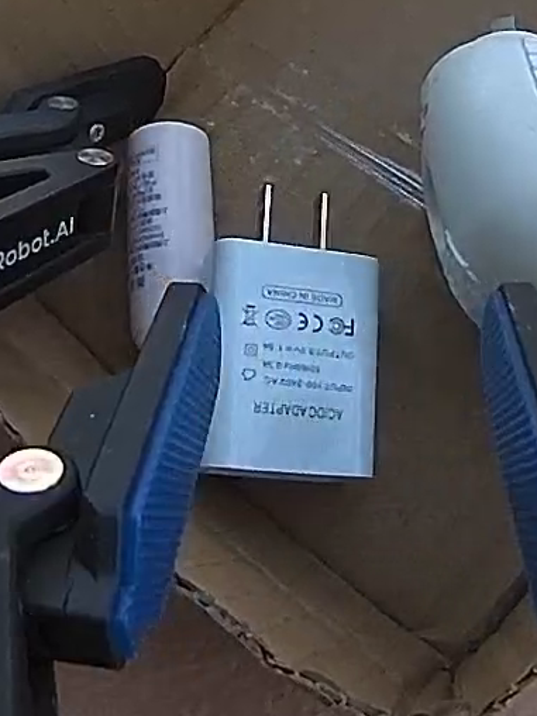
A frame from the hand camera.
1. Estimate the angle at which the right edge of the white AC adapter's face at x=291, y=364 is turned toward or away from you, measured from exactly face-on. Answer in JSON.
{"direction": "toward", "degrees": 11}
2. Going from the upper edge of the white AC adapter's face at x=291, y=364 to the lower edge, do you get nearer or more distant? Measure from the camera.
nearer
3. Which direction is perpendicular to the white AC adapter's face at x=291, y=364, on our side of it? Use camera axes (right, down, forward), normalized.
[-0.22, -0.20, -0.96]
